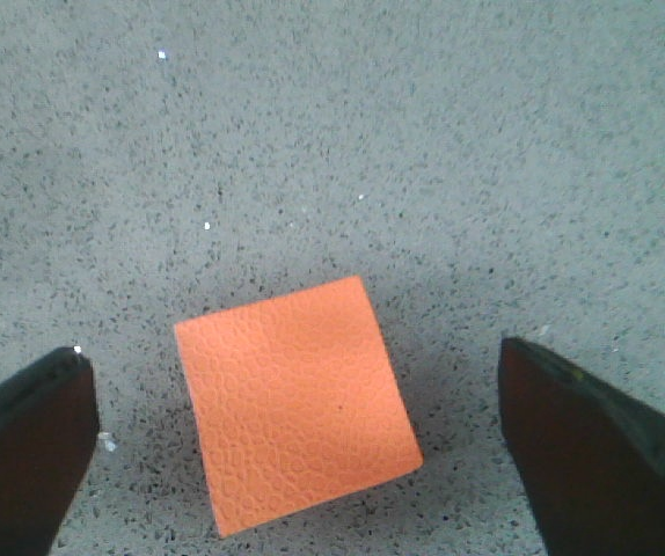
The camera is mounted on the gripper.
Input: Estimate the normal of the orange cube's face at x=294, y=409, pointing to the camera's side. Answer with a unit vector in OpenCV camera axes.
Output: x=0.11, y=-0.39, z=-0.92
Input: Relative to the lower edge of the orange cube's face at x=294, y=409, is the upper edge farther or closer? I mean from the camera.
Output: Farther
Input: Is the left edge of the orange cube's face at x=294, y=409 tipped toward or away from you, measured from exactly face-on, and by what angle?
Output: Toward me by 3 deg
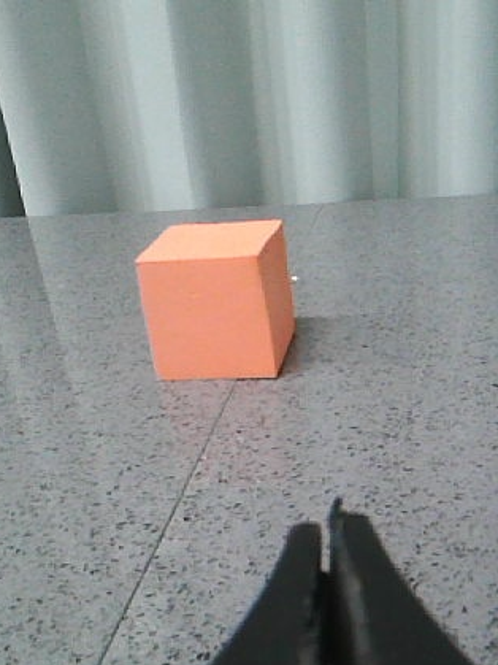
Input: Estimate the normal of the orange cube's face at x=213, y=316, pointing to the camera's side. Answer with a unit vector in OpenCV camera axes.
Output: x=-0.18, y=0.38, z=-0.91
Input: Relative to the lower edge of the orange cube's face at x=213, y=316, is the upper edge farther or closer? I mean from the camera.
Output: Closer
